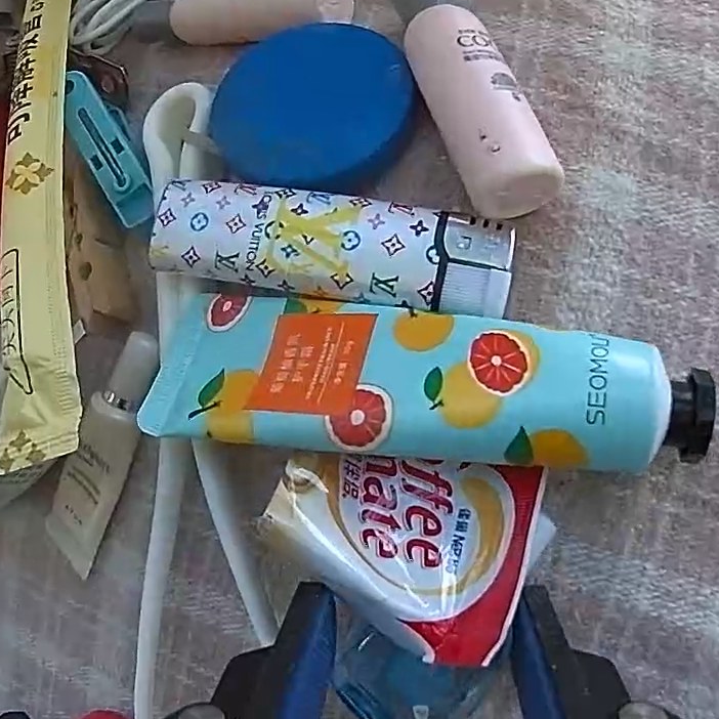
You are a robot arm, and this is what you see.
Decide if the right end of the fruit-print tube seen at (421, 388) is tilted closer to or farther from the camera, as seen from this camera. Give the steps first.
Ends: right (701, 423); left (141, 361)
Axis, left to right (right, down, forward): [0.92, 0.09, -0.37]
Result: closer

